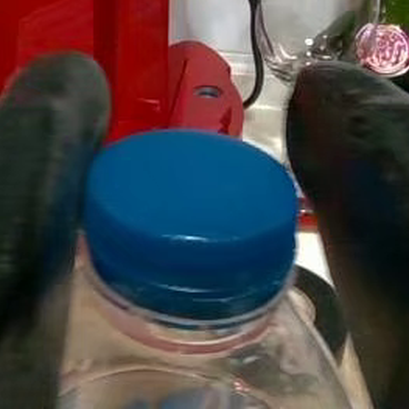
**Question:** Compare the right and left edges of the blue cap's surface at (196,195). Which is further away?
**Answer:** Right.

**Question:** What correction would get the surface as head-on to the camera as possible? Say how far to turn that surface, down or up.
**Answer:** Turn it down by 53°.

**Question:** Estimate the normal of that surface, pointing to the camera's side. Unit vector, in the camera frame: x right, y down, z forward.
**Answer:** (0.12, -0.79, -0.60)

